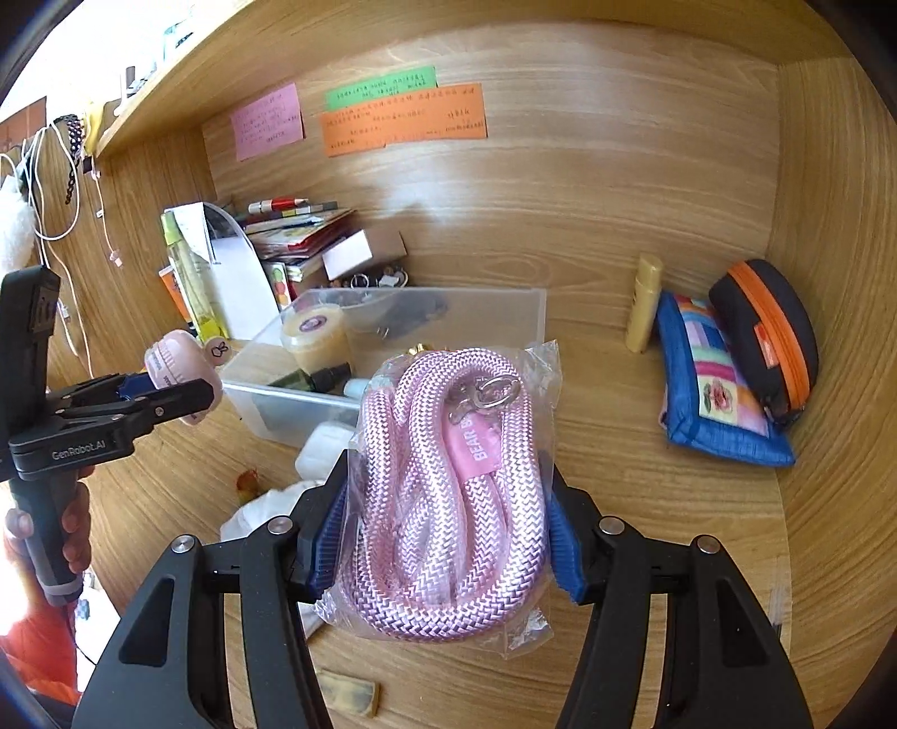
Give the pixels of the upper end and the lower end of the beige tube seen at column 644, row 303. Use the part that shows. column 652, row 255 and column 633, row 352
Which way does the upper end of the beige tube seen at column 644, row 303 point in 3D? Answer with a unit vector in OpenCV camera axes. [-0.10, -0.79, -0.60]
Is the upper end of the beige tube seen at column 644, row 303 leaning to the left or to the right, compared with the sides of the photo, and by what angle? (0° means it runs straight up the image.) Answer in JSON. {"direction": "right", "degrees": 11}
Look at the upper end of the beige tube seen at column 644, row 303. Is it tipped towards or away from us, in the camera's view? towards
